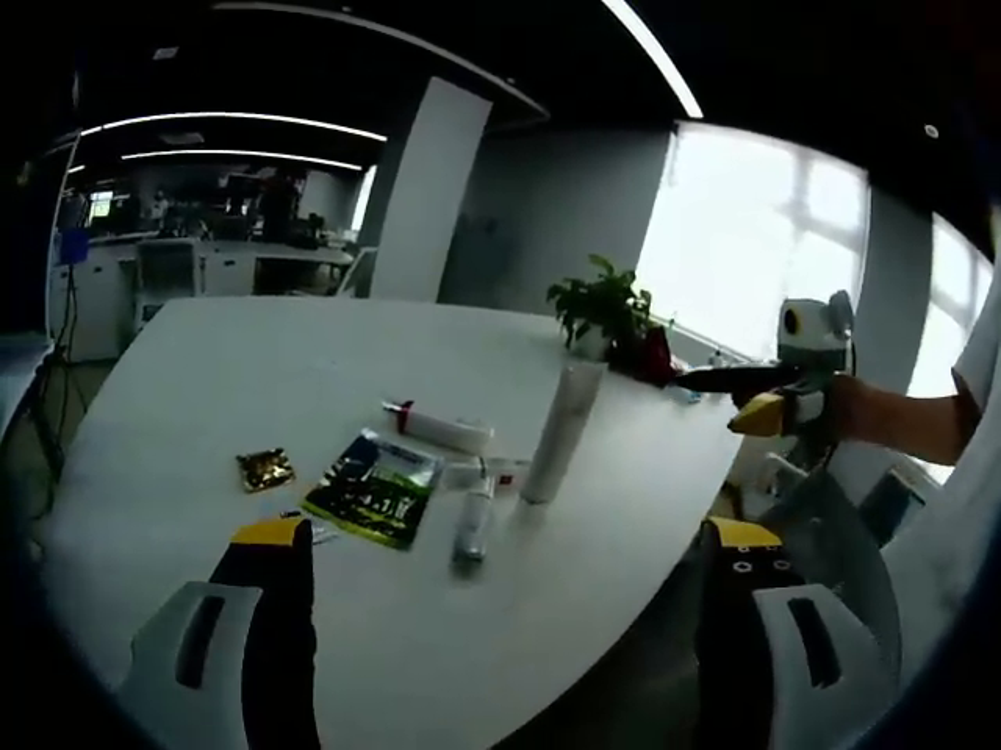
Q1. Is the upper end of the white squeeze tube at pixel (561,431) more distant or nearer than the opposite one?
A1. nearer

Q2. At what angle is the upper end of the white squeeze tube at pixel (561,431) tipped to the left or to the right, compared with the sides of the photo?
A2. 20° to the right

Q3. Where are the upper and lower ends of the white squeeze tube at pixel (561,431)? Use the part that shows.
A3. (587,358) and (533,503)

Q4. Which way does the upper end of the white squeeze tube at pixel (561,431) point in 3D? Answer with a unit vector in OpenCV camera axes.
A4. [0.25, -0.92, -0.31]

